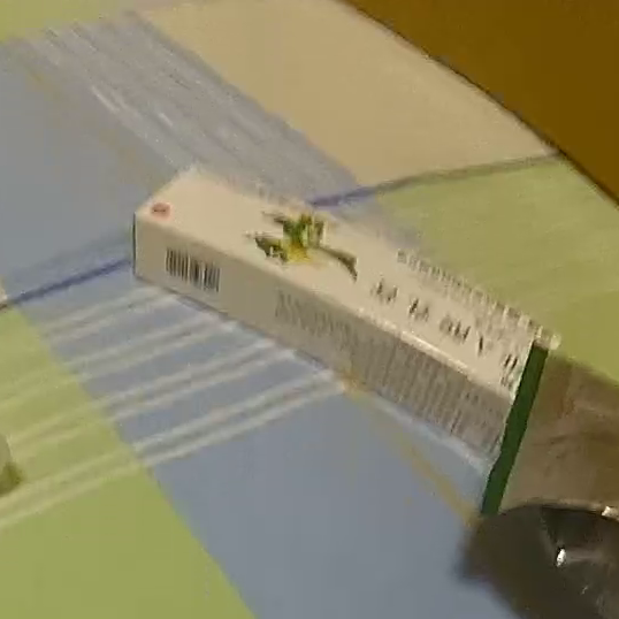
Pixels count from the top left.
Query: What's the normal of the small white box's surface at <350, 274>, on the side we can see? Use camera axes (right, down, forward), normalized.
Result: [0.19, -0.73, -0.65]
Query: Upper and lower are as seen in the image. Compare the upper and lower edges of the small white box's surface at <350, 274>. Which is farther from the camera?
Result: Upper
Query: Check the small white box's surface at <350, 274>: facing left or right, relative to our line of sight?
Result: Right
